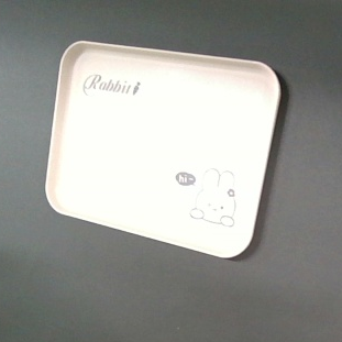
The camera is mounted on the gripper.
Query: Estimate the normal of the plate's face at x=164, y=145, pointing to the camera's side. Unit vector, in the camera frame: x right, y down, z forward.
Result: (-0.54, -0.10, -0.84)
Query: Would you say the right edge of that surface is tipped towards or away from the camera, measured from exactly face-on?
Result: towards
